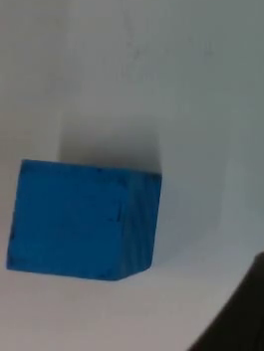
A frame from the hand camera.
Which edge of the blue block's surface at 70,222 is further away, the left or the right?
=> left
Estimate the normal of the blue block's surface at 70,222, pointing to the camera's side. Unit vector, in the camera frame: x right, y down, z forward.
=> (-0.34, -0.06, -0.94)
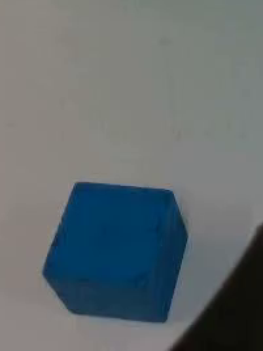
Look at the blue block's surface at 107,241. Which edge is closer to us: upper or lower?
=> lower
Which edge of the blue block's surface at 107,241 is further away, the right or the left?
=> left
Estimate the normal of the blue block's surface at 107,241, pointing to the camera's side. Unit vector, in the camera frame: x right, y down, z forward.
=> (-0.23, -0.52, -0.83)
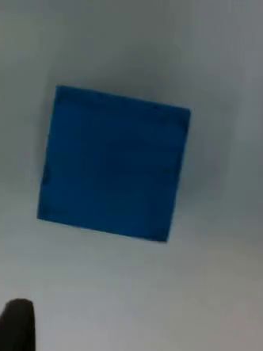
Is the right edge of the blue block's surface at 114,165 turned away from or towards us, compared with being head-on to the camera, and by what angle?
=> away by 5°
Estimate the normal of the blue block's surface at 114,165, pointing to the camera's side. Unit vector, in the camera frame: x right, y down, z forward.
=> (0.13, 0.02, -0.99)
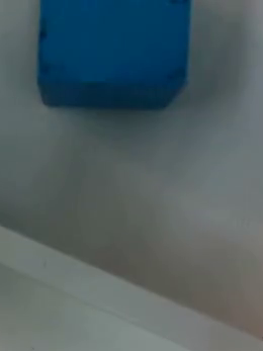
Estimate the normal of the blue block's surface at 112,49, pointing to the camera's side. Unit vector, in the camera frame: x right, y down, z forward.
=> (0.03, -0.02, -1.00)
